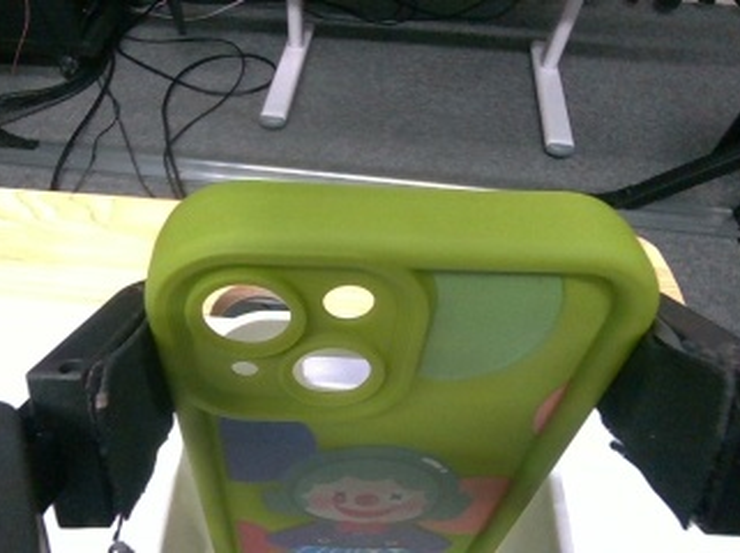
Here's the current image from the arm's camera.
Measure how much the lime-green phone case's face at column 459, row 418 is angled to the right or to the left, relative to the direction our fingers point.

0 deg

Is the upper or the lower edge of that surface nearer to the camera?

upper

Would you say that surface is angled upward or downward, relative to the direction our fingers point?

down

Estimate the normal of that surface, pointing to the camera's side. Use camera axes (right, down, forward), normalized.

x=0.06, y=0.61, z=-0.79

